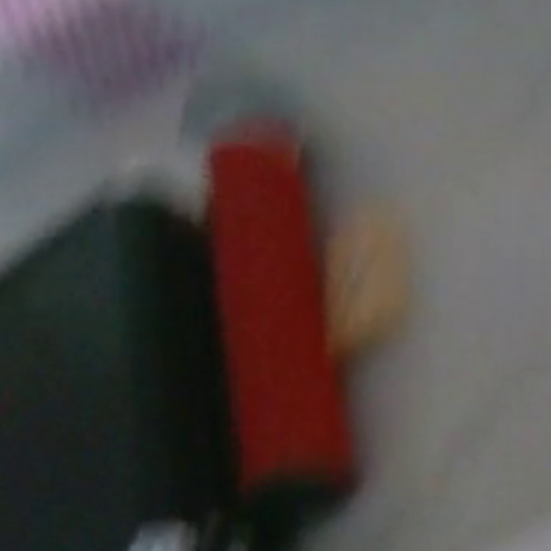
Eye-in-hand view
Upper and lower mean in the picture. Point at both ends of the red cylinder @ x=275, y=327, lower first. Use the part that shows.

x=302, y=519 and x=246, y=122

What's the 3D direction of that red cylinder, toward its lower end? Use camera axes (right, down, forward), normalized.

(0.06, 0.74, -0.67)

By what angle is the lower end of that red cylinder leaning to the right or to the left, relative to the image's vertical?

8 deg right

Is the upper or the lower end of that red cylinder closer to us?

lower

